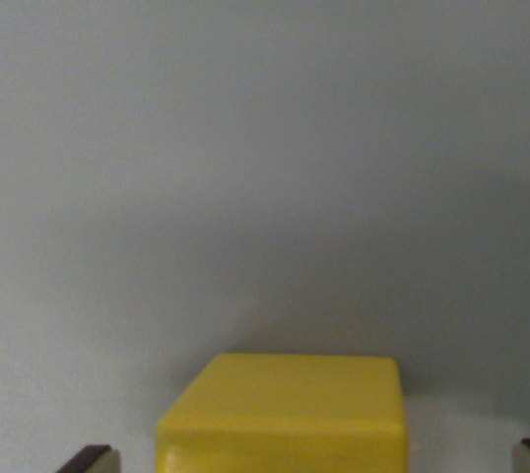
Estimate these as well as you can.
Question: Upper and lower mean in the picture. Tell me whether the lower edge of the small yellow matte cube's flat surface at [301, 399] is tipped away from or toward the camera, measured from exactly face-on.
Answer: toward the camera

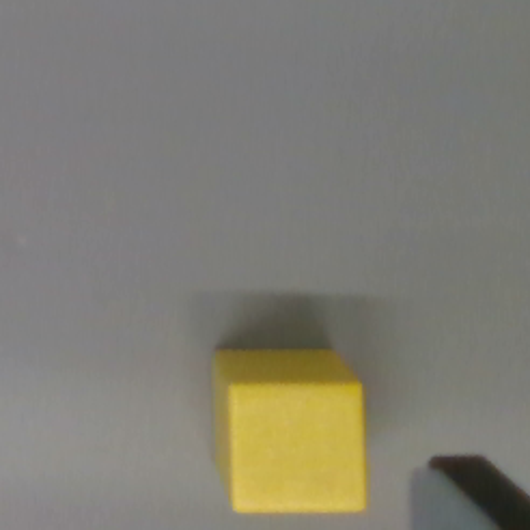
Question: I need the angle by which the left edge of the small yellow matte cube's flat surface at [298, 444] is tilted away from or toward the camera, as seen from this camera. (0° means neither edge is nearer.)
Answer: 12° toward the camera

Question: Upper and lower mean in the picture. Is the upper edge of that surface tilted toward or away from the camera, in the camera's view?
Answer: toward the camera

